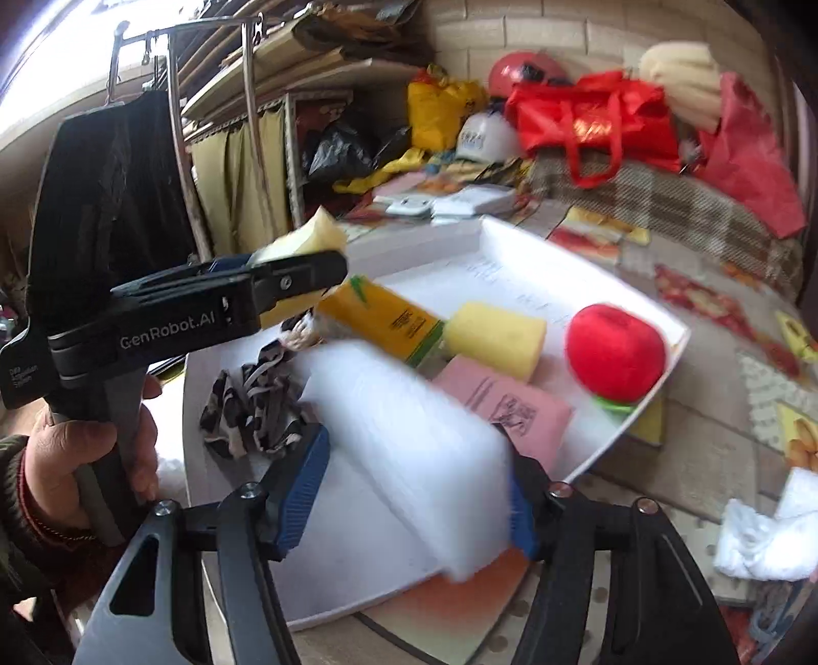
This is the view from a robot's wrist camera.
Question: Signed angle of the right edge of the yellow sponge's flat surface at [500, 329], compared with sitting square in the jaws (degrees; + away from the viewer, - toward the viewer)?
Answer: -7

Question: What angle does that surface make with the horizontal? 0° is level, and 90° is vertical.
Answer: 7°

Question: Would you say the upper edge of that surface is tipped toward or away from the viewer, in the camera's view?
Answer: Away

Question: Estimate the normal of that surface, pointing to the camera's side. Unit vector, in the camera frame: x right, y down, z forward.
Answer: (-0.10, -0.71, -0.70)

